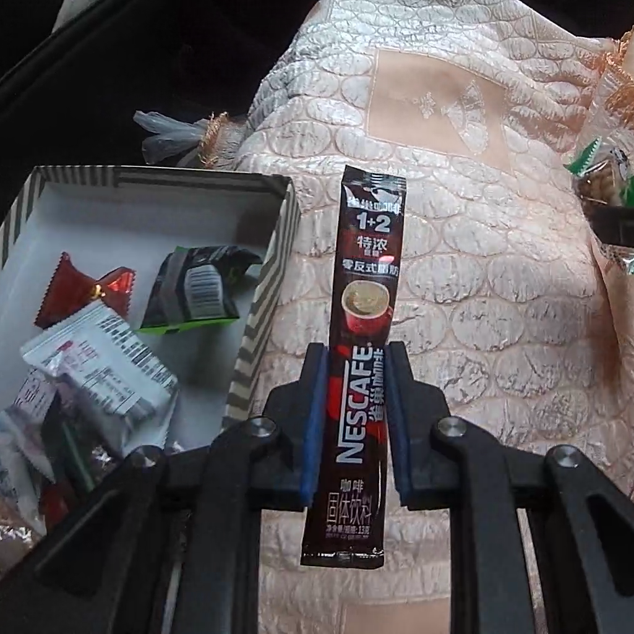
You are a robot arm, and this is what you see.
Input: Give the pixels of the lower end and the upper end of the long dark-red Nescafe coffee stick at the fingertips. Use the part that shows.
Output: (341,569) and (373,169)
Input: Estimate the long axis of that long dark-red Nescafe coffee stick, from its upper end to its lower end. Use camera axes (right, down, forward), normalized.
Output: x=-0.12, y=0.96, z=-0.27
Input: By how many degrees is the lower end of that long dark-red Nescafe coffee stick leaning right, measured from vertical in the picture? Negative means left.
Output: -5
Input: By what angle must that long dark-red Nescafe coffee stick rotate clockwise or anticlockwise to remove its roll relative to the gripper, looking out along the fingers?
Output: turn it anticlockwise by 6°
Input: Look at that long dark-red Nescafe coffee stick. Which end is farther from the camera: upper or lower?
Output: the upper end
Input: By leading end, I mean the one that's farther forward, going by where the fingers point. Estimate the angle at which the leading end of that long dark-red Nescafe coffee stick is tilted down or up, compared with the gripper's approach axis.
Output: up by 49°
